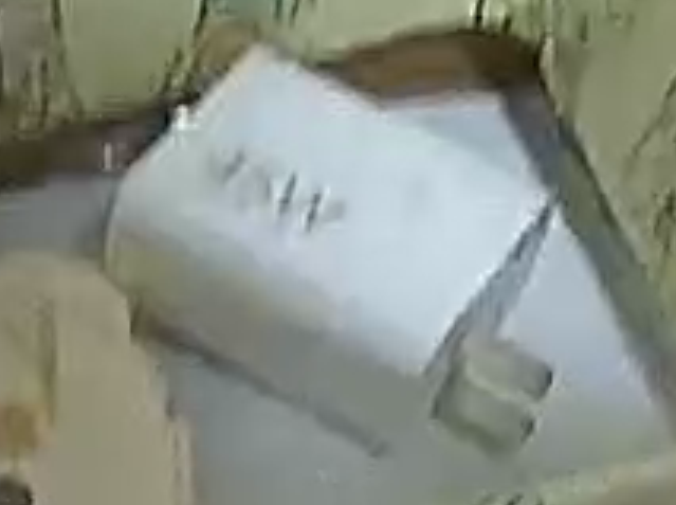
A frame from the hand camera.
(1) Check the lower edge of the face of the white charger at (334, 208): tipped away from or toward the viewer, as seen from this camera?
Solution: Toward
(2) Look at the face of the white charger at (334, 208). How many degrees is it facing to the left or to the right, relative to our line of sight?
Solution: 8° right
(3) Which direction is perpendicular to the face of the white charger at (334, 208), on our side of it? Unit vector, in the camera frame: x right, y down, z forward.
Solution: (0.12, -0.62, -0.77)
